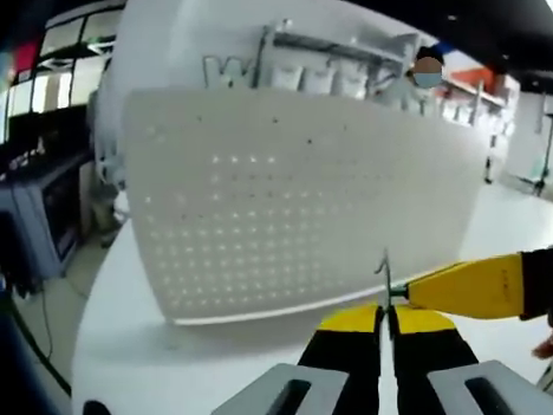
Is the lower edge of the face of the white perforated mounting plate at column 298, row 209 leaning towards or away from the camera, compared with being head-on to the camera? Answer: Away
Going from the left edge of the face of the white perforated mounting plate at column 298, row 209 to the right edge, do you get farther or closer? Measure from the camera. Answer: Farther
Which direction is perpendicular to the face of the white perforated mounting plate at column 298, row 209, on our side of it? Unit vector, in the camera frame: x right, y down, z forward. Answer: x=0.20, y=0.38, z=-0.90
